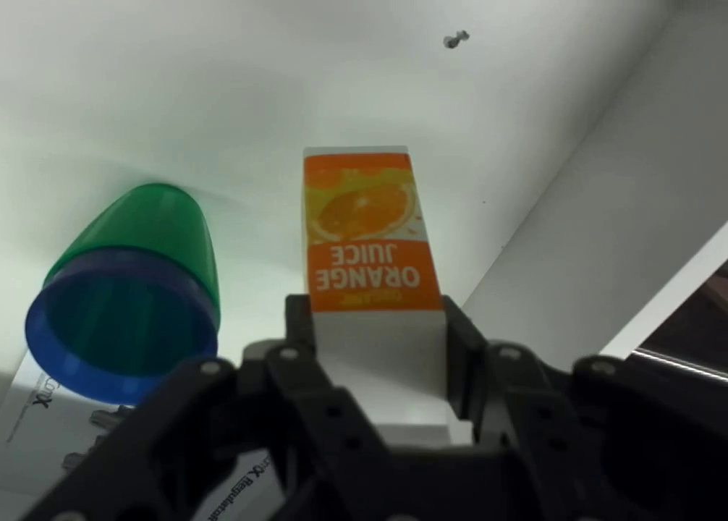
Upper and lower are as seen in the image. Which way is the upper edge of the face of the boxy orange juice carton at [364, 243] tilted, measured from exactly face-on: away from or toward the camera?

Away from the camera

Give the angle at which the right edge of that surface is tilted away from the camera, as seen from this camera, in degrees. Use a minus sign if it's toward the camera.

6

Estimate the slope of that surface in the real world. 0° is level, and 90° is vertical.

68°

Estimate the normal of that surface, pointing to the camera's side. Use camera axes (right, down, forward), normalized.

x=0.08, y=-0.57, z=-0.82

